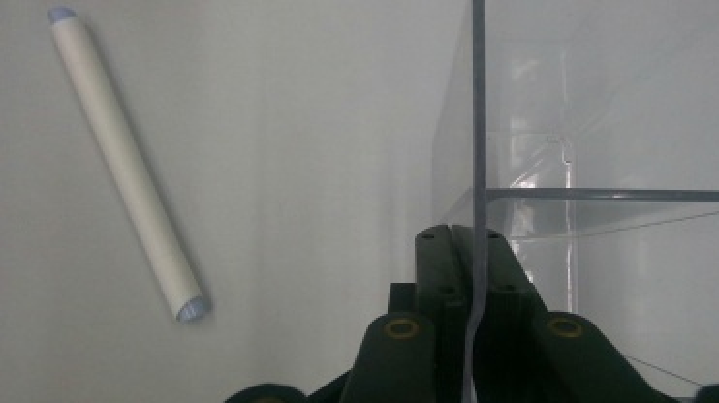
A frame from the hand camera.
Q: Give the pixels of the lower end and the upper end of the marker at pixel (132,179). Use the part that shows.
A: (192,320) and (58,6)
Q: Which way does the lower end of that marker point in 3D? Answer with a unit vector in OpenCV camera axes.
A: (0.41, 0.90, -0.17)
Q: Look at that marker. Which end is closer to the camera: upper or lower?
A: the lower end
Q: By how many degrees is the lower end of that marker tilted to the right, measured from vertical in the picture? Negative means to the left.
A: 23
